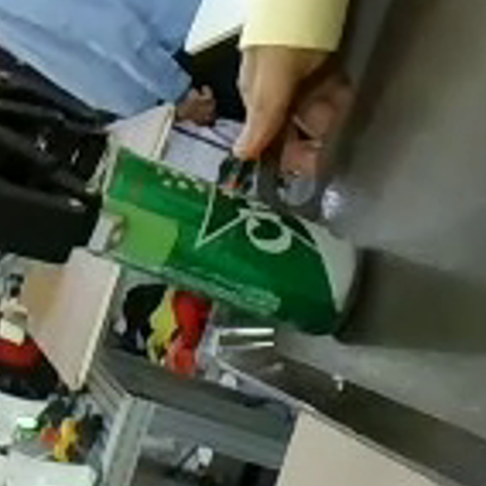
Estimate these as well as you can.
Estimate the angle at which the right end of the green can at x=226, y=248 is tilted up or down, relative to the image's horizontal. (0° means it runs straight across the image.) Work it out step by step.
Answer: Ends: right x=351, y=300; left x=100, y=196
Result: down by 22 degrees
